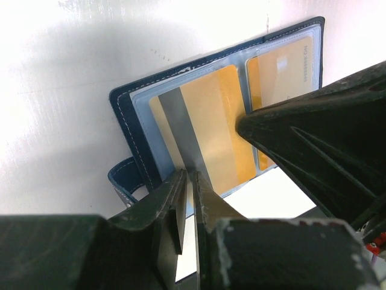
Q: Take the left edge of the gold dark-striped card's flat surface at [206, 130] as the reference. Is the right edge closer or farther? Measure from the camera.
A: farther
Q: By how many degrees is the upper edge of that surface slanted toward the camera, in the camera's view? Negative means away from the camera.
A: 20
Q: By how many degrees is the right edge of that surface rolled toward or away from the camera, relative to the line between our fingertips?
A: away by 29°
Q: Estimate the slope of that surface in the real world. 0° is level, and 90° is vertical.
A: 1°
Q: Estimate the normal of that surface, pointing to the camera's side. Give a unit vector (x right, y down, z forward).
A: [0.46, 0.35, -0.82]
